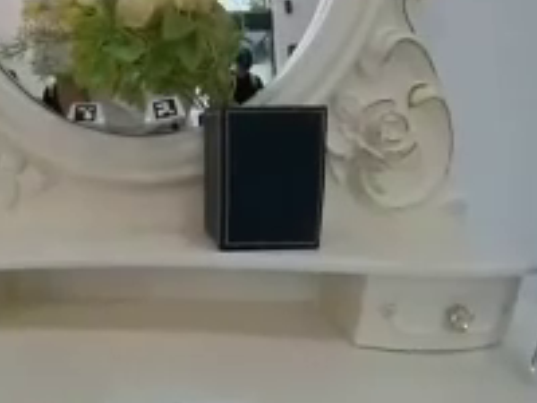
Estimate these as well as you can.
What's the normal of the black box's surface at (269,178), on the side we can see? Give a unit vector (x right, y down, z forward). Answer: (0.28, 0.19, -0.94)
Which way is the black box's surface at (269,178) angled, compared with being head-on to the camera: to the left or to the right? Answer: Right.
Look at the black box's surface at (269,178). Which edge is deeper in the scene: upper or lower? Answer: Lower.
